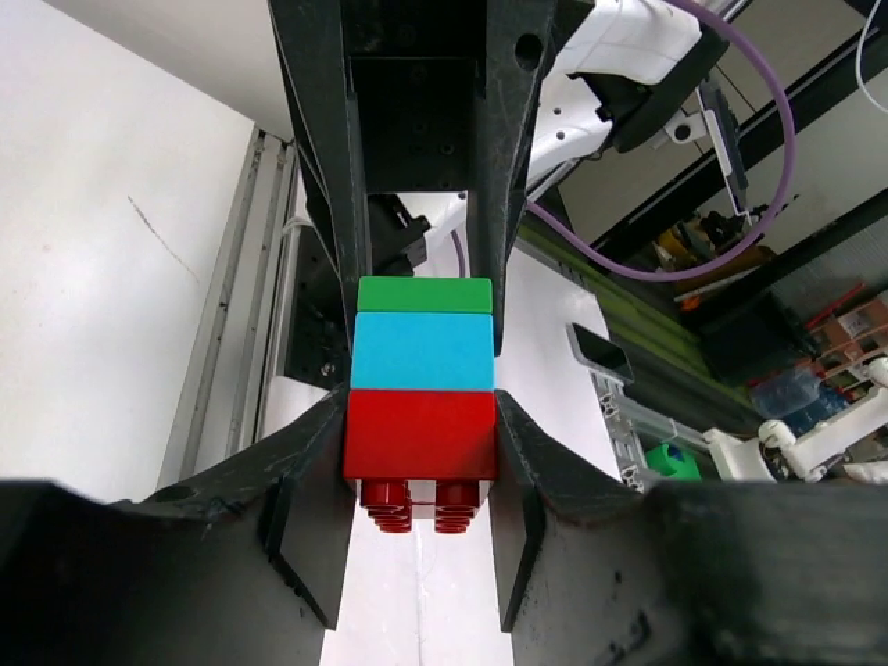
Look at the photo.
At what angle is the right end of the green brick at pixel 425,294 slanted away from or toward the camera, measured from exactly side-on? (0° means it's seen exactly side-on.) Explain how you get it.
Ends: right 492,295; left 358,294
Axis, left to right (right, down, forward): (1.00, 0.01, 0.00)
Result: Toward by 2°
